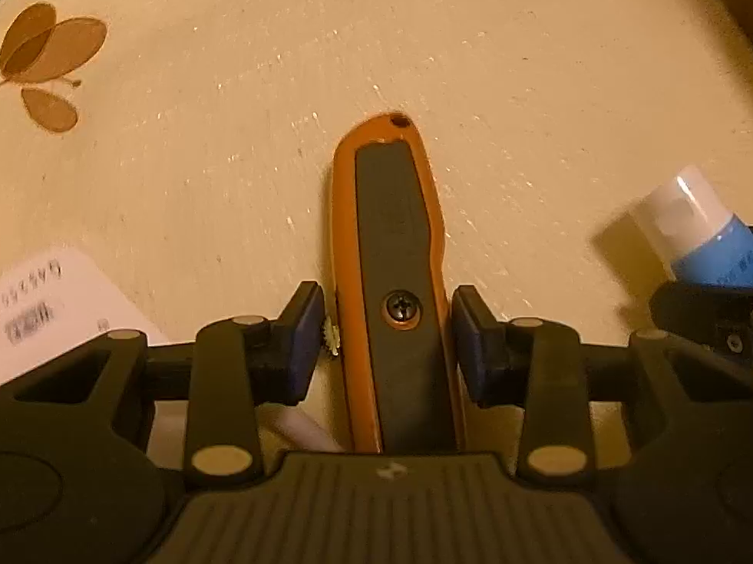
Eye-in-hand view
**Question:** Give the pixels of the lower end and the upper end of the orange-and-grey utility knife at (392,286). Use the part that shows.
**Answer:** (411,456) and (373,114)

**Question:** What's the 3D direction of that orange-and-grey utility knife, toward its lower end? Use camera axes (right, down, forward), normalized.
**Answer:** x=0.09, y=0.94, z=-0.34

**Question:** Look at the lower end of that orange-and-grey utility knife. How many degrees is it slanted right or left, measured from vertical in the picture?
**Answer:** Right by 6°

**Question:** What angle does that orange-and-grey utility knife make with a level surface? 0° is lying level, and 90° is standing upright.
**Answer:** 3°

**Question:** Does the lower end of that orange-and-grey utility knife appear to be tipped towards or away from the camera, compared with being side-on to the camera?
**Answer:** Towards the camera

